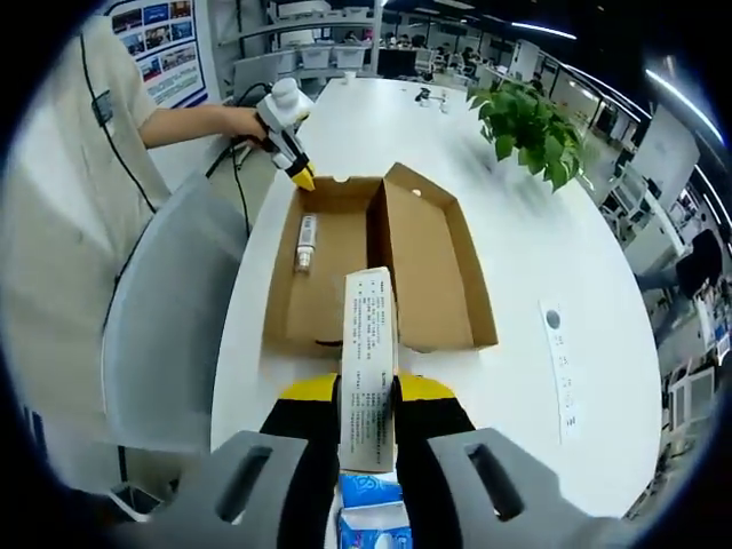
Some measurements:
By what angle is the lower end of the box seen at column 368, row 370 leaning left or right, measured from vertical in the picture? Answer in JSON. {"direction": "left", "degrees": 2}
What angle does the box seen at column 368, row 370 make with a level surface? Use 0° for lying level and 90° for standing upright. 10 deg.
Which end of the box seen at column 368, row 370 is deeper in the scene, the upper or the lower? Upper.
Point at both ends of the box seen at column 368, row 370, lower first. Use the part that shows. column 365, row 471 and column 371, row 267
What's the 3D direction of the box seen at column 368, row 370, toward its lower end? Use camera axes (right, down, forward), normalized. (-0.03, 0.74, -0.67)
